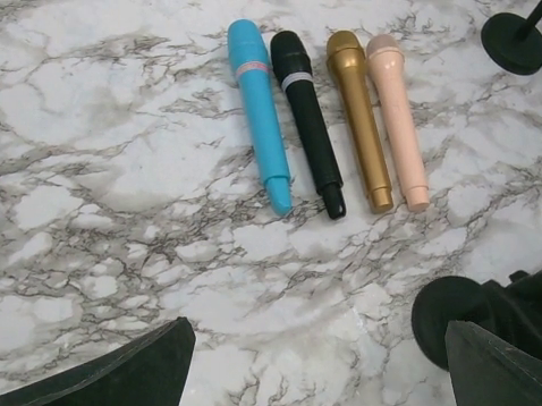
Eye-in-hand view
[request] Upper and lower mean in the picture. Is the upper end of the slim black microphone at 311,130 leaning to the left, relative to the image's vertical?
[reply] yes
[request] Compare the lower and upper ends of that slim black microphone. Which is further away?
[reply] the upper end
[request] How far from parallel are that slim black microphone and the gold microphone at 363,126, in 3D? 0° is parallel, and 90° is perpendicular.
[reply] 5 deg
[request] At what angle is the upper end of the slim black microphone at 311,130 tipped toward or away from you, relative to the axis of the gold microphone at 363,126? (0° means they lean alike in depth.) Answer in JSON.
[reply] {"direction": "toward", "degrees": 2}
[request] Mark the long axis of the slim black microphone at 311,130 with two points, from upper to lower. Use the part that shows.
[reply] 280,31 and 339,218
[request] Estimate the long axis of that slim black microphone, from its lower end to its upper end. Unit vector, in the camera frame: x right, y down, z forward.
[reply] x=-0.25, y=-0.89, z=0.37
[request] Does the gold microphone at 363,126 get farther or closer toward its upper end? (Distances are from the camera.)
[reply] farther
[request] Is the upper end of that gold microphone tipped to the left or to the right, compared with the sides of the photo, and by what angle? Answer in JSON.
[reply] {"direction": "left", "degrees": 14}
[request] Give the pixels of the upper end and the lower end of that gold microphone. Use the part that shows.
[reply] 339,31 and 384,212
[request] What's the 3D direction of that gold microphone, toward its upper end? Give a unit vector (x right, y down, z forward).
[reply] x=-0.16, y=-0.90, z=0.40
